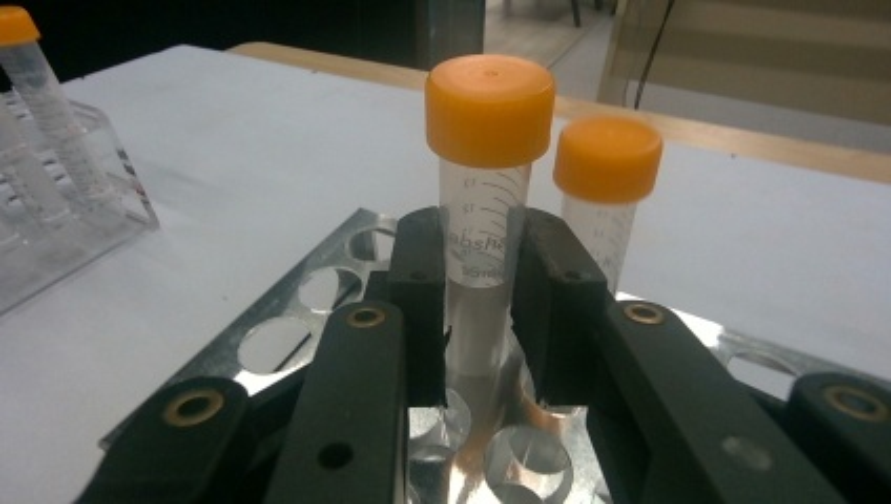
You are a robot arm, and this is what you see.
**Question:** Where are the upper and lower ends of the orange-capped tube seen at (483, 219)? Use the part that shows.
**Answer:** (493, 55) and (472, 375)

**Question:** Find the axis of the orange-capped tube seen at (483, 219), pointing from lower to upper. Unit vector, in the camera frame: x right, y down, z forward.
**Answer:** [-0.01, -0.67, -0.74]

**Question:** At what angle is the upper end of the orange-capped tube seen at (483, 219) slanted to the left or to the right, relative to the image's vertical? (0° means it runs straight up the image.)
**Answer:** 4 degrees to the right.

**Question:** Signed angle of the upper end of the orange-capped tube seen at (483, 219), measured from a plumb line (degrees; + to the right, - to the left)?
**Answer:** 0

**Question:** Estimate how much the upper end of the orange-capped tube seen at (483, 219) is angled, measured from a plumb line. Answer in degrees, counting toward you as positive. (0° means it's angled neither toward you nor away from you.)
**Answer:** 7

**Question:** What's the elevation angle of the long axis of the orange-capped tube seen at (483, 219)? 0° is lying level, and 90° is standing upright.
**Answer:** 83 degrees.

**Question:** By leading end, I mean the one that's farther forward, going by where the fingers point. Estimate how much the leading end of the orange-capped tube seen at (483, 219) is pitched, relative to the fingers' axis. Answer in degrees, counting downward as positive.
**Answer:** 60

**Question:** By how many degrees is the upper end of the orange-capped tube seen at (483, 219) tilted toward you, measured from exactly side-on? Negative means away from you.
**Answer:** 50

